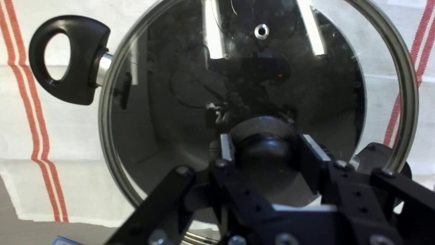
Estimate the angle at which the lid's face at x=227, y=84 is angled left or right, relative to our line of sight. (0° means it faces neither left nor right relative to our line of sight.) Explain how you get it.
Normal (right, down, forward): (0.00, 0.32, -0.95)
Result: Right by 2°.
